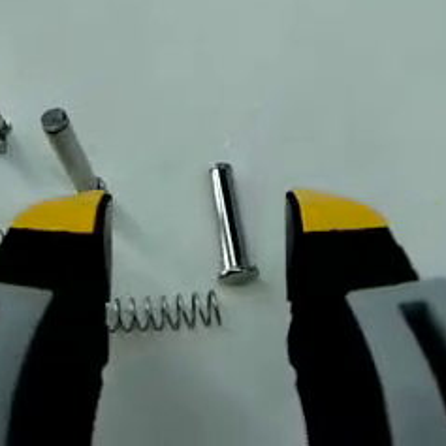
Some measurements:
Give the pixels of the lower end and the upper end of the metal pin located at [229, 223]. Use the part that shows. [239, 283] and [219, 163]
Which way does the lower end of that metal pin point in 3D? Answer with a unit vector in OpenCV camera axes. x=0.13, y=0.87, z=-0.48
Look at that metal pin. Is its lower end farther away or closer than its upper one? Closer.
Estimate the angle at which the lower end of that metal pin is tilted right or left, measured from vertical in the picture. 9 degrees right.
